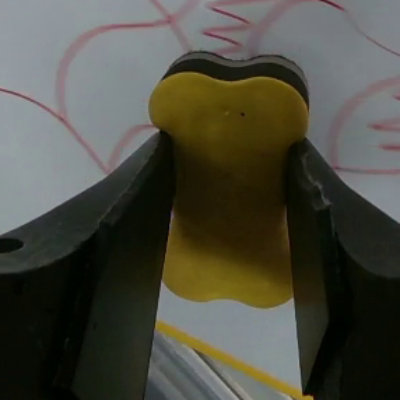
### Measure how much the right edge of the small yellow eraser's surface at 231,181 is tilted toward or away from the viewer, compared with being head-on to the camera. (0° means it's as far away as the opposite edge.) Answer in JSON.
{"direction": "toward", "degrees": 7}

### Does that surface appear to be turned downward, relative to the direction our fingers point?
no

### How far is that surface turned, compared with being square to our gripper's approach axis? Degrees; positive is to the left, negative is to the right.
3

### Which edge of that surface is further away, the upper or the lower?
lower

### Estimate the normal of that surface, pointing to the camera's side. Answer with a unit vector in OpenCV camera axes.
x=-0.14, y=0.60, z=-0.79

